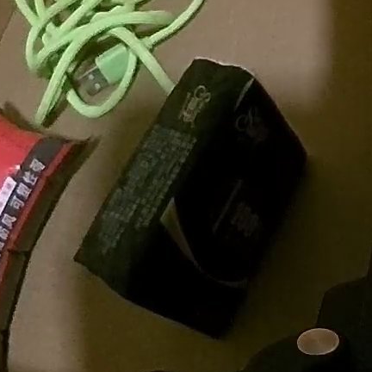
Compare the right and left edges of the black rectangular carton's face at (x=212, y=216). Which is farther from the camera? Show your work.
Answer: Normal (right, down, forward): (0.68, 0.28, -0.68)
Result: Right
